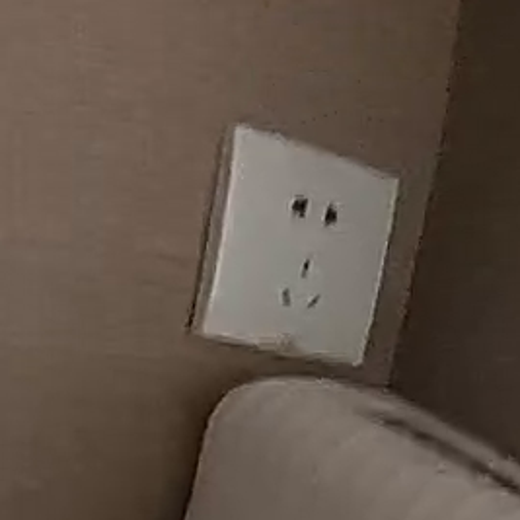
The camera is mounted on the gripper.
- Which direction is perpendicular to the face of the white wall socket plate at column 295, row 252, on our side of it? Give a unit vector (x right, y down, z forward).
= x=0.64, y=0.18, z=-0.75
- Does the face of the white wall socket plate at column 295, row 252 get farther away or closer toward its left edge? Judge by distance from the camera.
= closer
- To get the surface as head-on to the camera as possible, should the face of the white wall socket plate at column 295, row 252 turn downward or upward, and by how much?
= turn it up by 14 degrees
